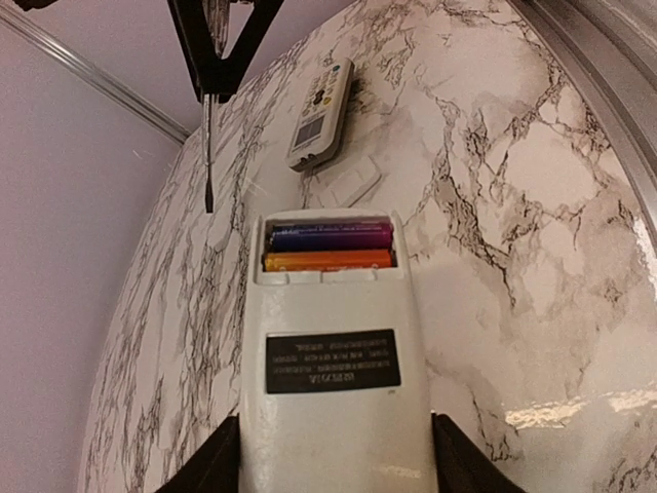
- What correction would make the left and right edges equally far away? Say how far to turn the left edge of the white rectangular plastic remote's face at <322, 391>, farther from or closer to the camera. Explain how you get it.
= Normal (right, down, forward): [-0.02, -0.57, -0.82]
Result: turn it 2° closer to the camera
